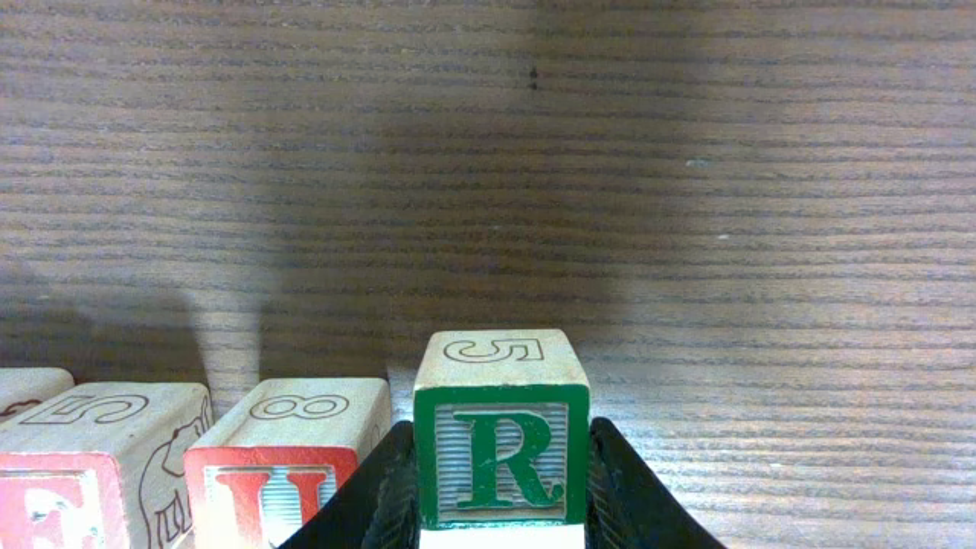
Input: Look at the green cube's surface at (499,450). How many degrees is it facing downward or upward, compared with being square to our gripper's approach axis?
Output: 21° up
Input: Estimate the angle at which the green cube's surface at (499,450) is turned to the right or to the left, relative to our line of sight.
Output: 1° right
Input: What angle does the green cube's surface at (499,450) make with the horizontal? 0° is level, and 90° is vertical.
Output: 6°
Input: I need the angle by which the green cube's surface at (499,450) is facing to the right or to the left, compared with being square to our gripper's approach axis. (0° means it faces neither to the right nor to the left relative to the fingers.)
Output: 0°
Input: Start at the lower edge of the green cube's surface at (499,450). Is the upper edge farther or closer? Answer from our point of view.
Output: closer
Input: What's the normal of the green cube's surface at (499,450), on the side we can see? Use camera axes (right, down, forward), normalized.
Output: x=0.00, y=0.10, z=-1.00
